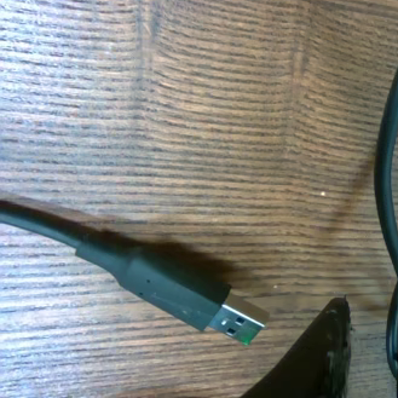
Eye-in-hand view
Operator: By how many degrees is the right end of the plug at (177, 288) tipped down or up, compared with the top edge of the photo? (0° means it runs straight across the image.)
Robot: Down by 28 degrees.
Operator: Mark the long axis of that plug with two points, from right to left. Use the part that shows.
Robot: (261, 331) and (83, 239)
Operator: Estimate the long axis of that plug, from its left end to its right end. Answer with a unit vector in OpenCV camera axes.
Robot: (0.83, 0.56, -0.03)
